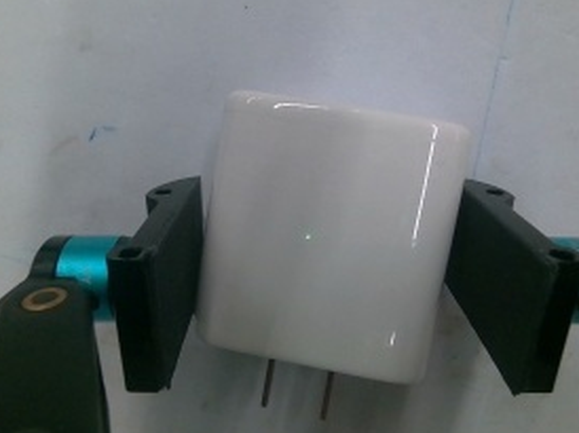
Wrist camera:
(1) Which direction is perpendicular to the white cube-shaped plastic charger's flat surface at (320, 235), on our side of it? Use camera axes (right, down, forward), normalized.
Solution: (-0.09, 0.07, -0.99)
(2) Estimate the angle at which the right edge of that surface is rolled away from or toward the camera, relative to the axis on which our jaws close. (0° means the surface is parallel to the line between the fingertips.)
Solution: toward by 6 deg
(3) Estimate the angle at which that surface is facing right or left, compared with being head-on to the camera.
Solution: left by 1 deg
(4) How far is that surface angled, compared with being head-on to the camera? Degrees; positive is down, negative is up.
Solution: 6
